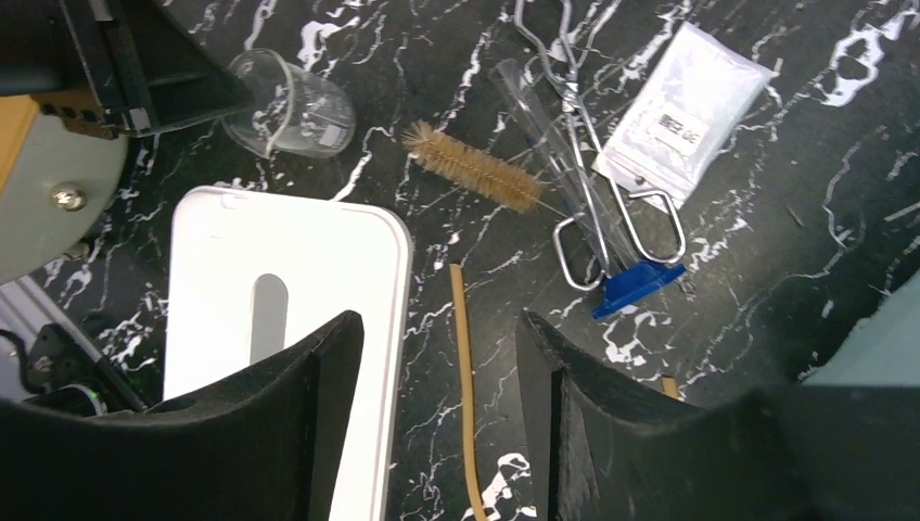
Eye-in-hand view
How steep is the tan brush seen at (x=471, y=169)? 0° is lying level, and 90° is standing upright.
7 degrees
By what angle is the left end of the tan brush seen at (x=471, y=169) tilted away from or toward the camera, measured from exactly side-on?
11 degrees away
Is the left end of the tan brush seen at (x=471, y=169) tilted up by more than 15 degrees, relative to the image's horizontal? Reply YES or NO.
YES
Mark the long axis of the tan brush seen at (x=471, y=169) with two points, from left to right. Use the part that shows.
(x=403, y=136) and (x=539, y=201)
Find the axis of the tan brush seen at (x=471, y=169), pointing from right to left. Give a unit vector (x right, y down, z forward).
(-0.89, -0.45, 0.12)
